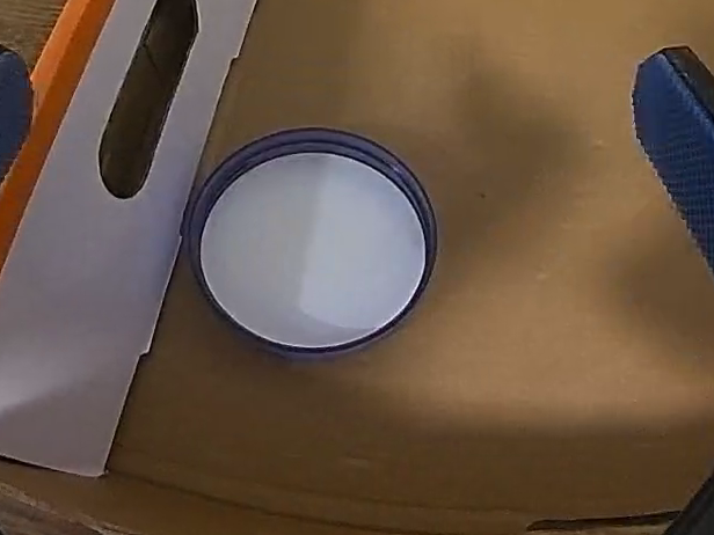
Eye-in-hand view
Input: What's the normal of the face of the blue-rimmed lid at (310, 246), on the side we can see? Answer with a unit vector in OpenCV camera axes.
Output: x=0.02, y=-0.23, z=-0.97
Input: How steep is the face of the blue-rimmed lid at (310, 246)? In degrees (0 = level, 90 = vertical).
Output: 1°
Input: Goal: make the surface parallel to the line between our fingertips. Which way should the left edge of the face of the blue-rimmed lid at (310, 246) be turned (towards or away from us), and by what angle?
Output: turn it 2° towards us
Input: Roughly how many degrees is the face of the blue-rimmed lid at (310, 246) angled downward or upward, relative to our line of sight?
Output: 15° upward
